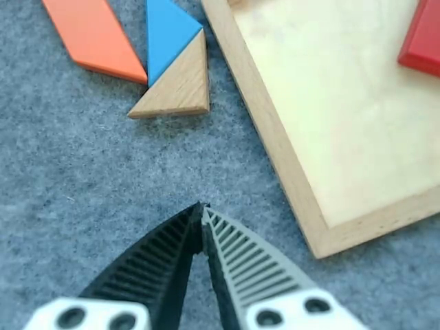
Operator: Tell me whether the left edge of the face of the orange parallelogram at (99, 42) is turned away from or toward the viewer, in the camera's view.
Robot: away from the viewer
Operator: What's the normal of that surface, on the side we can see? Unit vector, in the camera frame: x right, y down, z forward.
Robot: [-0.08, -0.07, -0.99]
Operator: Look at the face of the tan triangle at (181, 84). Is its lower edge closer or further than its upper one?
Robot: closer
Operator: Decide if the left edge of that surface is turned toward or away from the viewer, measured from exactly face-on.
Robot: away from the viewer
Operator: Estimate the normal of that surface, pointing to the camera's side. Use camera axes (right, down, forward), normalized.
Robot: [-0.12, -0.11, -0.99]
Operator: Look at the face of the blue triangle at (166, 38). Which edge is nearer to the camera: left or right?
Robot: the right edge
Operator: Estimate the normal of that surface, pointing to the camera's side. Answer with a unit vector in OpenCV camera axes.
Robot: [-0.09, -0.06, -0.99]
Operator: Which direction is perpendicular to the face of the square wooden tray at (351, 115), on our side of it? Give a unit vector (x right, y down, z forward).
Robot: [-0.11, -0.07, -0.99]
